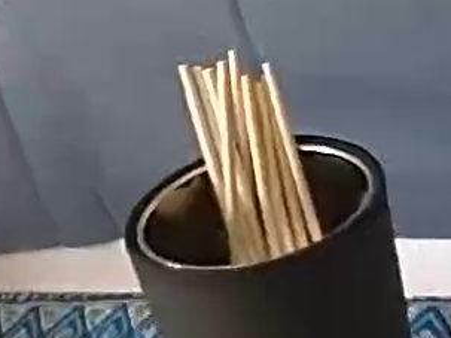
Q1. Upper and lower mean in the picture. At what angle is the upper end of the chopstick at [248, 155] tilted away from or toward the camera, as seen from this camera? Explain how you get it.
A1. Ends: upper [214, 54]; lower [281, 257]
Axis, lower to upper (right, down, forward): [-0.32, -0.95, 0.01]
Result: 1 deg away

